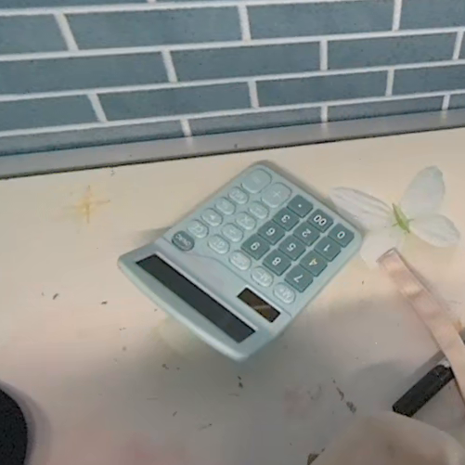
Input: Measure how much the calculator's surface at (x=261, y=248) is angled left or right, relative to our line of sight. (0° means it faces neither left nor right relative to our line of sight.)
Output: Right by 1 degree
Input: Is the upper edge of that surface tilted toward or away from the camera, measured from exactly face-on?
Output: Away
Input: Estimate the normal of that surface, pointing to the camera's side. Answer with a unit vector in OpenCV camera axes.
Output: (-0.01, -0.59, -0.81)
